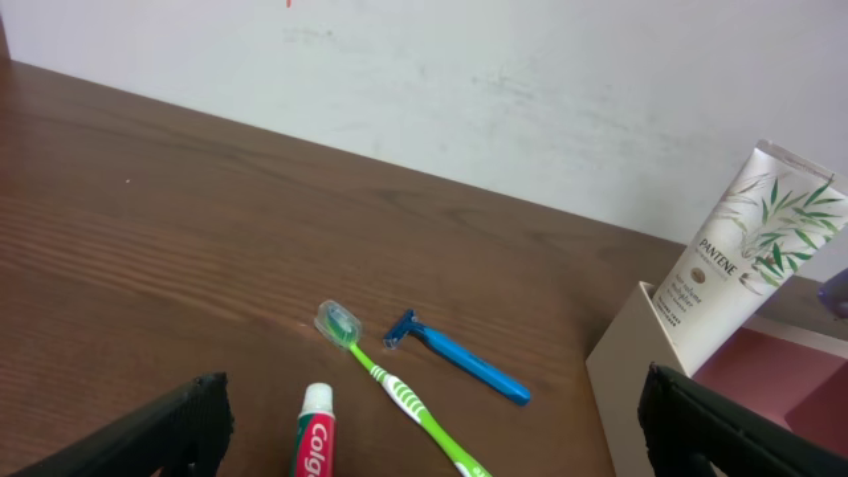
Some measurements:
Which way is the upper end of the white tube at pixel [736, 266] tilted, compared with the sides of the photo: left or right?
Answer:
Right.
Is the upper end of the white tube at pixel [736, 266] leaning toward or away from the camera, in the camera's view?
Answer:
Toward.
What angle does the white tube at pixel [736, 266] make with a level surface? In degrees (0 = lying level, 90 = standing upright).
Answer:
89°.
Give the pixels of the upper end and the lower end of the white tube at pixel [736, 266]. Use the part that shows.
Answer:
[820, 160] and [665, 358]
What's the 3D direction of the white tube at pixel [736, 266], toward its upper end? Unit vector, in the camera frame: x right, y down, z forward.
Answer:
[0.26, -0.83, -0.50]
